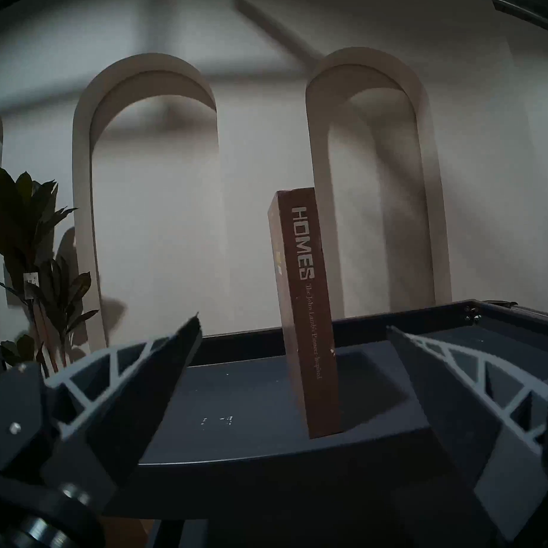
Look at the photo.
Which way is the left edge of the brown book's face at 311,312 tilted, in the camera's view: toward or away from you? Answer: Toward me.
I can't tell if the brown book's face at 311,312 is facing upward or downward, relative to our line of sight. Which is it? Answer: Downward.
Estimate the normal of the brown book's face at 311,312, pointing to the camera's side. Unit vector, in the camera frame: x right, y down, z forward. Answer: x=0.08, y=0.09, z=-0.99
